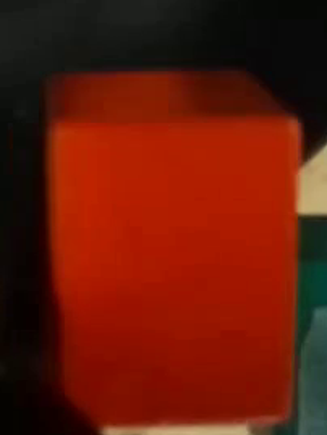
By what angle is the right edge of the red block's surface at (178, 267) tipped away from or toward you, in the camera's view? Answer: away from me by 6 deg
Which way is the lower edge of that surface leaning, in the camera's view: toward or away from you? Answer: away from me
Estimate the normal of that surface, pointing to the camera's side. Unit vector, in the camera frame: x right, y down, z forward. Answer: x=0.08, y=0.20, z=-0.98
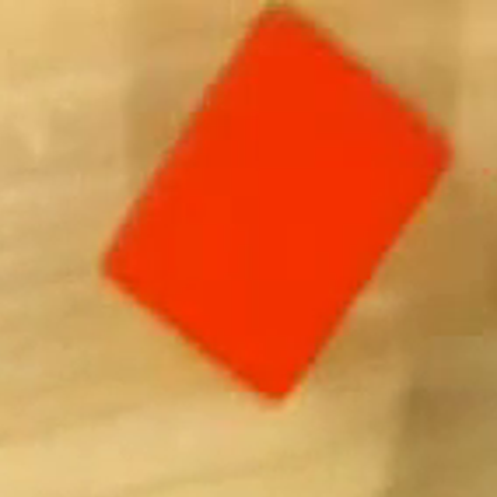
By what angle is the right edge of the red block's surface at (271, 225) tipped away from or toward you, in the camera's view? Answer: toward me by 5 deg
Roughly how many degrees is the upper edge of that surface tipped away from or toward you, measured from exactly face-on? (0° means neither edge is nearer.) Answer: toward me by 2 deg
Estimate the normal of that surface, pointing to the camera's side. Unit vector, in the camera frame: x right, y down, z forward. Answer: x=-0.09, y=0.04, z=-0.99
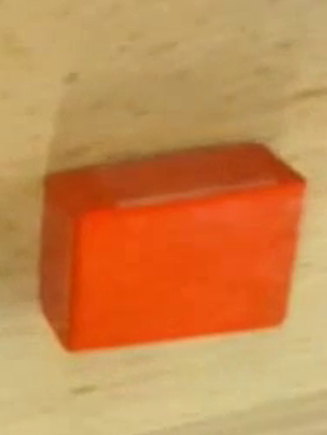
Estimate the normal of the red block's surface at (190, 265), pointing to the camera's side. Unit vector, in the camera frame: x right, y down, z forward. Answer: x=0.33, y=0.38, z=-0.86
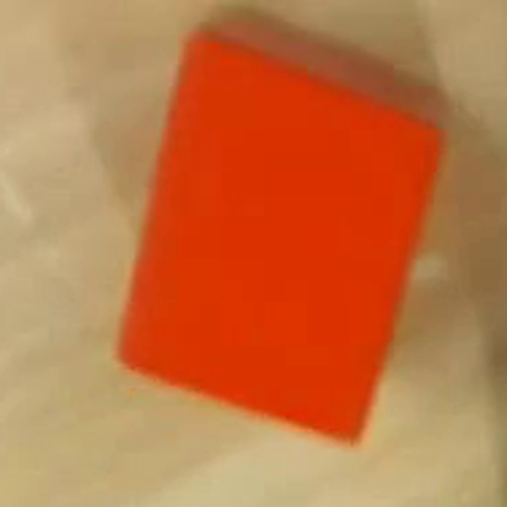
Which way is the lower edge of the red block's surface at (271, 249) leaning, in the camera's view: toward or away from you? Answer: away from me
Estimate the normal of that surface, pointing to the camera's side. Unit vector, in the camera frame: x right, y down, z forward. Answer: x=-0.12, y=0.20, z=-0.97
